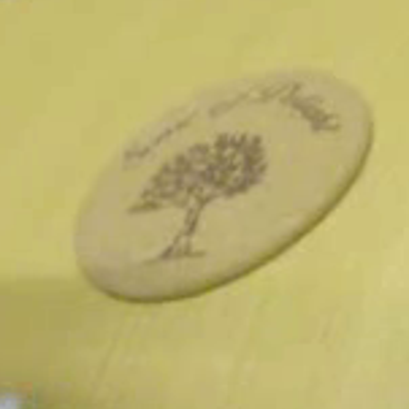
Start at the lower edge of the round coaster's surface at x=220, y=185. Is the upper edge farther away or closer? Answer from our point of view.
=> farther away
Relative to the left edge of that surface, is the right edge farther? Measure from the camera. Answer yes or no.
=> no
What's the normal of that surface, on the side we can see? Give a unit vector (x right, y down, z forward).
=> [-0.47, -0.64, -0.61]
